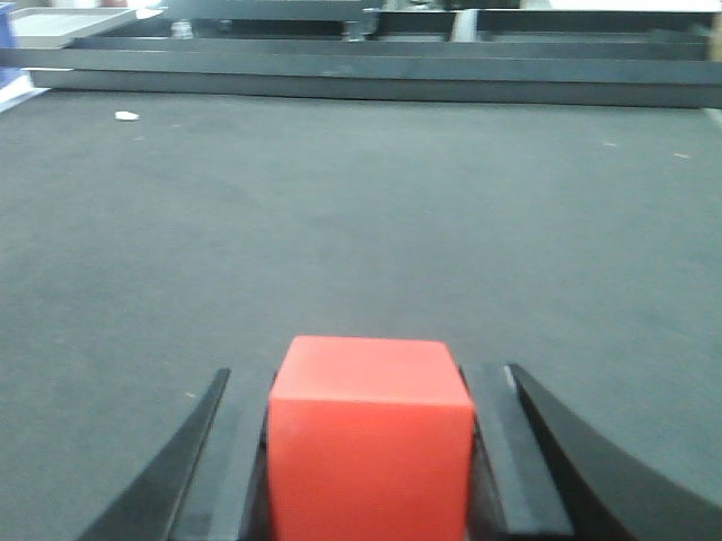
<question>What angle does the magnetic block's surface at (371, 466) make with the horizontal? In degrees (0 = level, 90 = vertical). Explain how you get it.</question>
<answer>Normal (right, down, forward): x=-0.05, y=0.23, z=-0.97
Up: x=-0.03, y=-0.82, z=-0.57
Result: 69 deg</answer>
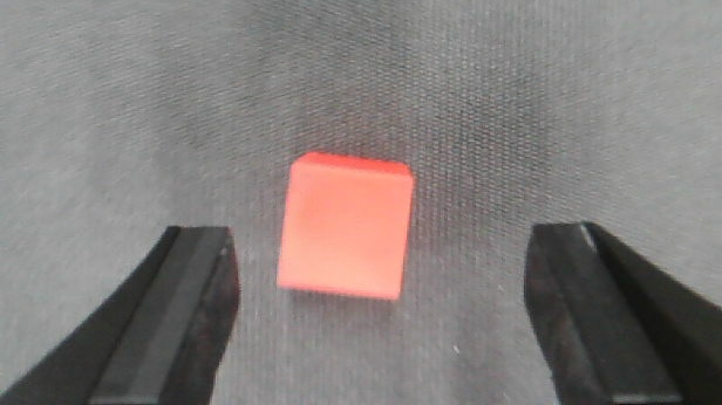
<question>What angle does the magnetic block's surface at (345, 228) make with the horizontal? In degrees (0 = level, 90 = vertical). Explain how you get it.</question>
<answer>Normal (right, down, forward): x=-0.04, y=0.17, z=-0.98
Up: x=-0.01, y=0.16, z=-0.99
Result: 2 deg</answer>
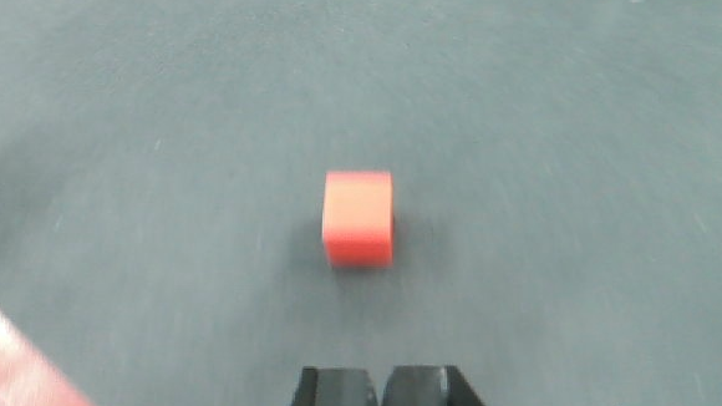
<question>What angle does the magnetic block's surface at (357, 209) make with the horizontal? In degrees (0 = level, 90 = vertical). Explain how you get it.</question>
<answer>Normal (right, down, forward): x=-0.07, y=-0.53, z=-0.85
Up: x=-0.07, y=-0.53, z=-0.85
Result: 0 deg</answer>
